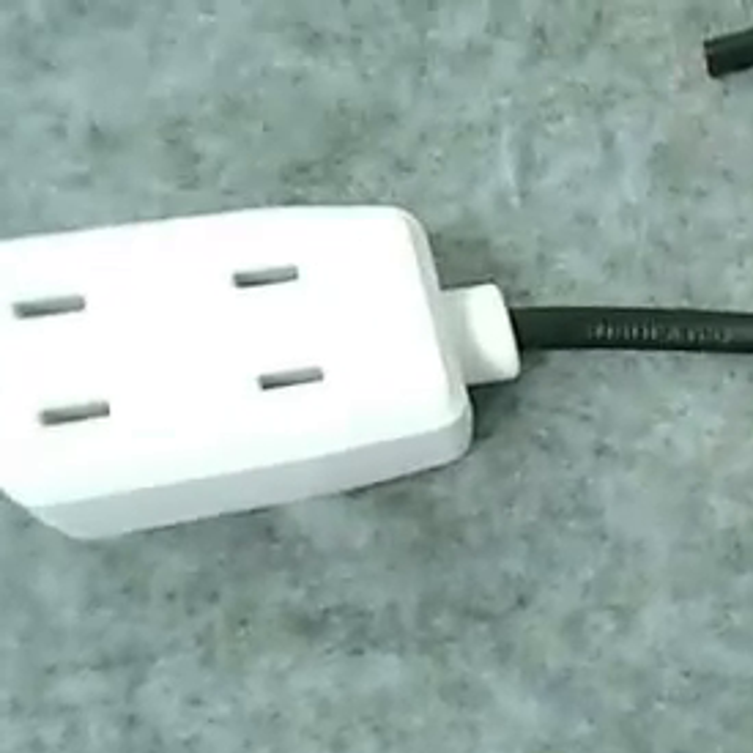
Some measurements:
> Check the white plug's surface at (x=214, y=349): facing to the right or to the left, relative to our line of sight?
to the left
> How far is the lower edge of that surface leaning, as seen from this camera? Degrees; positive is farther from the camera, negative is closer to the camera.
-21
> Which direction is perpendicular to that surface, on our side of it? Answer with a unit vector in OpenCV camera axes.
(-0.12, -0.34, -0.93)
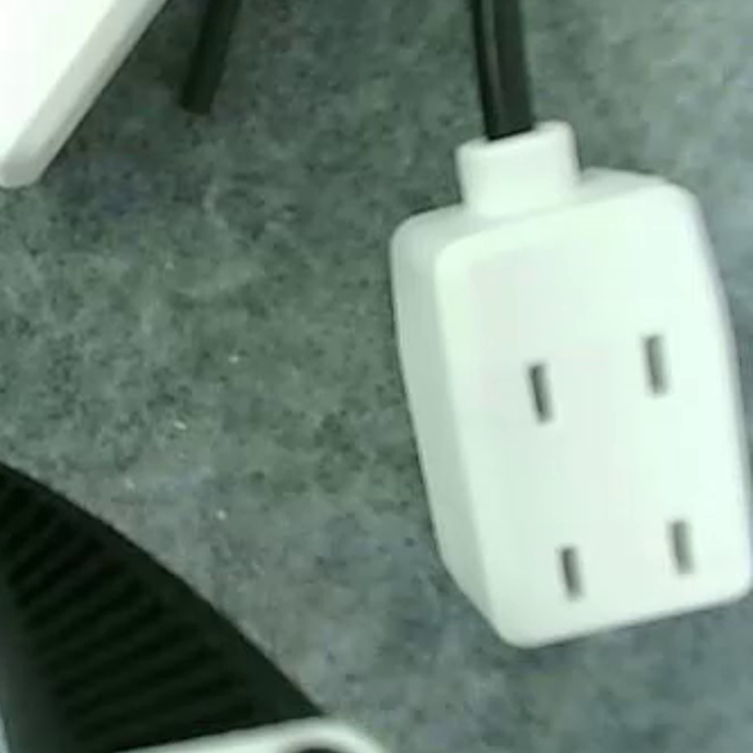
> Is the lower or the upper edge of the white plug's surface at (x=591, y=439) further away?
the lower edge
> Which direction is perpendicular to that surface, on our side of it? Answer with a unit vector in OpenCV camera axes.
(0.24, 0.27, -0.93)
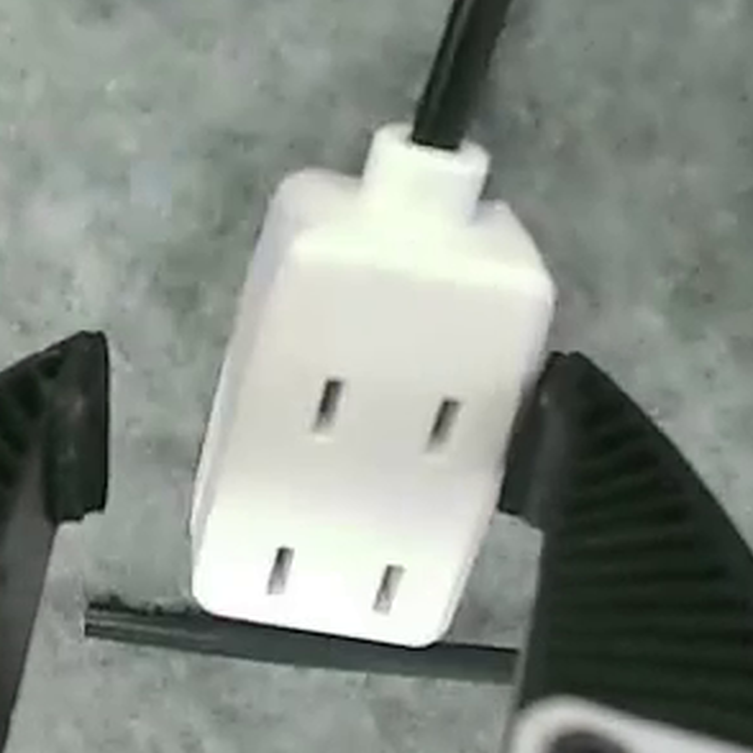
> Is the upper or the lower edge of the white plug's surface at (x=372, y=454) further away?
the lower edge
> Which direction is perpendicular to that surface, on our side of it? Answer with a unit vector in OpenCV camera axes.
(0.12, 0.52, -0.84)
